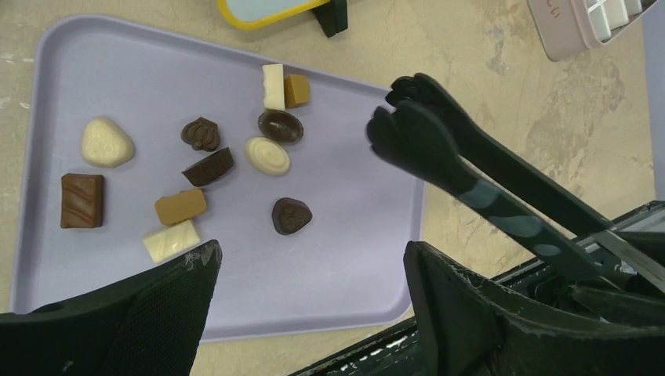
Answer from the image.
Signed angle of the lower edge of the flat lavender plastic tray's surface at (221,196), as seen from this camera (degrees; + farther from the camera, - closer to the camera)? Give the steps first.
Normal (right, down, forward): x=0.42, y=0.02, z=-0.91
Result: 2
